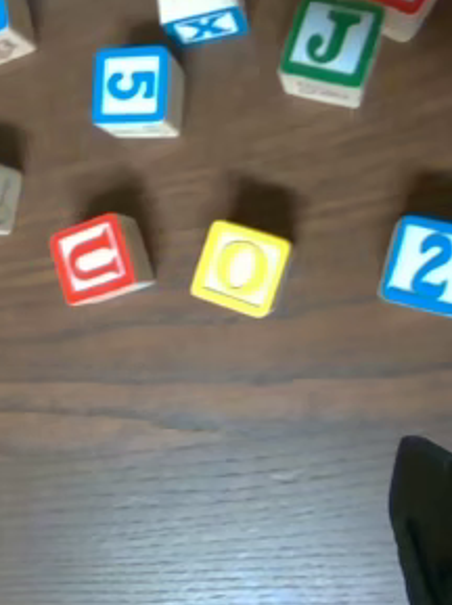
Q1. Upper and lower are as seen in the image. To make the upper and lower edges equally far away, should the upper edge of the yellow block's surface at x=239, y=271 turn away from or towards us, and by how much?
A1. 0°.

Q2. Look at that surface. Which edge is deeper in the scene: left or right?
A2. The left edge.

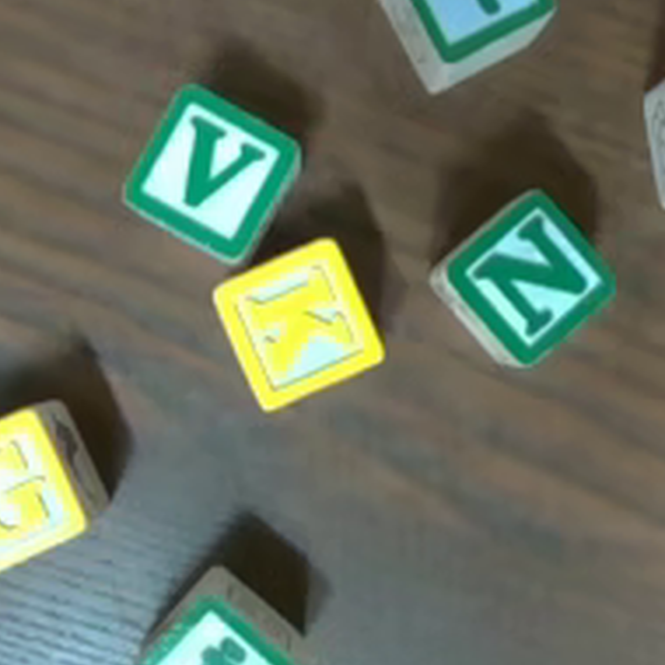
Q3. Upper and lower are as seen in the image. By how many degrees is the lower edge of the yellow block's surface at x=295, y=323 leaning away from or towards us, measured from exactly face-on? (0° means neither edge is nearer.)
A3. 0°.

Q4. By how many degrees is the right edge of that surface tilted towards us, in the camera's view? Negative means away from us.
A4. 0

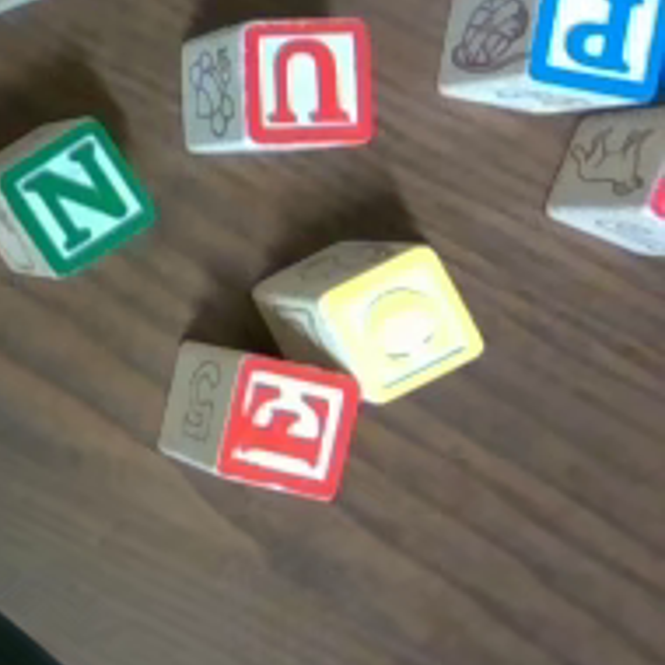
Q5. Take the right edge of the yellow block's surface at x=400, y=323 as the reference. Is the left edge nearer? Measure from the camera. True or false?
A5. True.

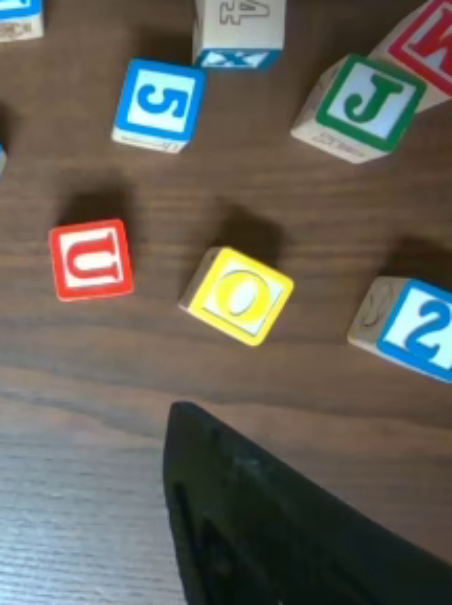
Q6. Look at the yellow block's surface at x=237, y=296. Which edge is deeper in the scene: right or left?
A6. The right edge.

